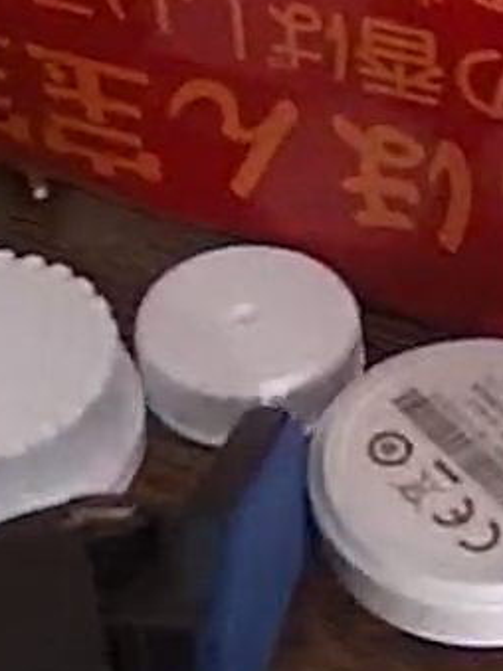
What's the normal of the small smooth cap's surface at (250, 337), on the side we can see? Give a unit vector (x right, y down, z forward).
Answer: (0.00, -0.70, -0.71)
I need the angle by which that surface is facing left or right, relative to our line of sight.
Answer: 0°
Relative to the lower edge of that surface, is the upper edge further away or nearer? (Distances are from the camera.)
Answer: further away
